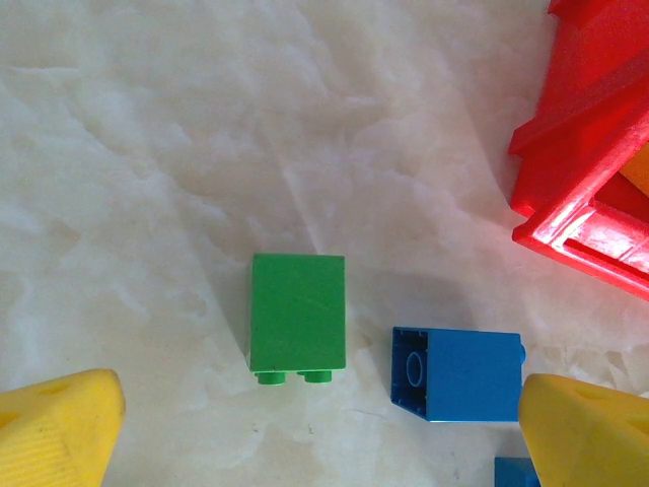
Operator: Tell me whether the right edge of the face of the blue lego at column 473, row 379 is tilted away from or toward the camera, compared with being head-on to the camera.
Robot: away from the camera
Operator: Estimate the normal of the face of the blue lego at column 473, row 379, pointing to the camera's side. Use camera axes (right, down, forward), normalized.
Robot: x=0.23, y=-0.18, z=-0.96
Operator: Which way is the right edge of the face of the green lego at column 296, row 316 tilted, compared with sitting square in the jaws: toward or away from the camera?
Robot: away from the camera
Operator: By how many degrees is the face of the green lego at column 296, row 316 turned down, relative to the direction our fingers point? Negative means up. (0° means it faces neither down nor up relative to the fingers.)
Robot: -35
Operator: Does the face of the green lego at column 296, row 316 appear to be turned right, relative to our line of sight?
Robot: yep
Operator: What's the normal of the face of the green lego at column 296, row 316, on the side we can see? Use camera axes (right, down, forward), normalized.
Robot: x=0.22, y=-0.17, z=-0.96
